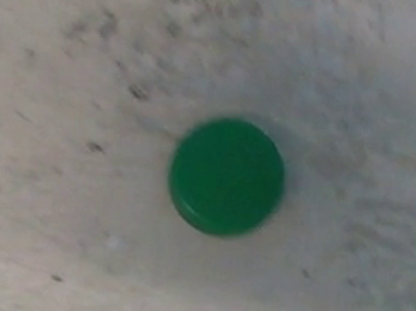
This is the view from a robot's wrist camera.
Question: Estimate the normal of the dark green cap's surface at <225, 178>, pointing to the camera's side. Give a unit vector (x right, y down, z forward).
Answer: [0.08, -0.21, -0.97]

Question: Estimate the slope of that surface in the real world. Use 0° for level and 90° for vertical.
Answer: 2 deg

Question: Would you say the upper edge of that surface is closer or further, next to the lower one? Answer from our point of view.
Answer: further

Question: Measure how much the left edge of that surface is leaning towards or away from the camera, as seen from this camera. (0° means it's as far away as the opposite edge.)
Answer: 6 deg towards the camera

